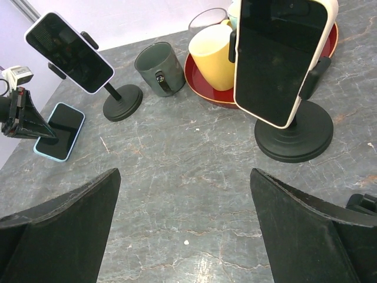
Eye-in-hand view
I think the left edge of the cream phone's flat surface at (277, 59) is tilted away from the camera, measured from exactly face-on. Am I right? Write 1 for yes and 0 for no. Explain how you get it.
Normal (right, down, forward): (-0.64, 0.69, -0.33)
Result: 1
